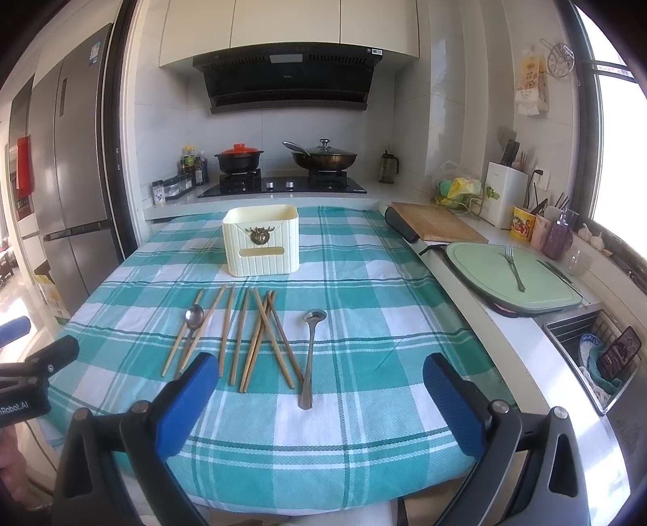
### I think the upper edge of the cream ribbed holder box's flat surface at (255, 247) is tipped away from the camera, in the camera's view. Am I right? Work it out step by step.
Normal (right, down, forward): (0.16, 0.48, -0.86)
Result: no

